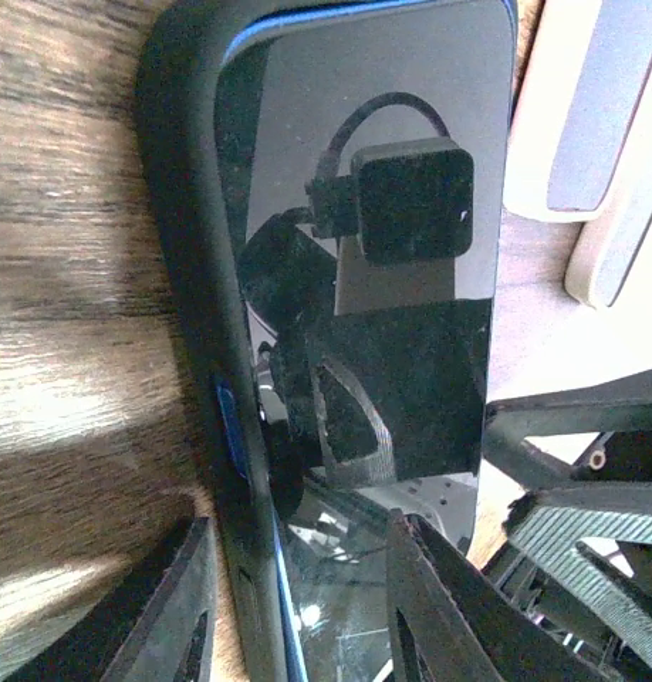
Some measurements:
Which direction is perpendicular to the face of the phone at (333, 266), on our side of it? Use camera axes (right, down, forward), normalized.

[0.69, 0.30, -0.65]

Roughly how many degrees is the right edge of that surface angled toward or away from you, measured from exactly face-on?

Away from me by 46°.

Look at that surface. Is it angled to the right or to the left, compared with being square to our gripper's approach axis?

To the right.

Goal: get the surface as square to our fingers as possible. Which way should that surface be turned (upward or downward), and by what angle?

0°.

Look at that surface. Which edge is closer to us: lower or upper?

The upper edge.

